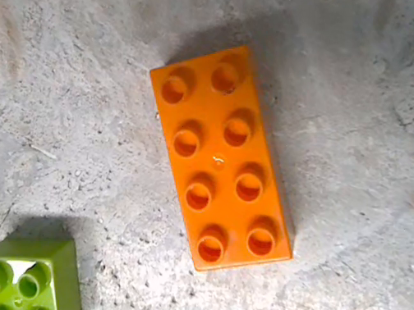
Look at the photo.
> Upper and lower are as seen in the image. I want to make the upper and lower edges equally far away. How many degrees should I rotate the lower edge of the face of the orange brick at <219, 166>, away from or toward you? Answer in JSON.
{"turn": "toward", "degrees": 12}
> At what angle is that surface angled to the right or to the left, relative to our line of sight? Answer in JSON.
{"direction": "left", "degrees": 7}
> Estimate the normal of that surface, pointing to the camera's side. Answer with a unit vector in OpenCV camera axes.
x=-0.14, y=0.19, z=-0.97
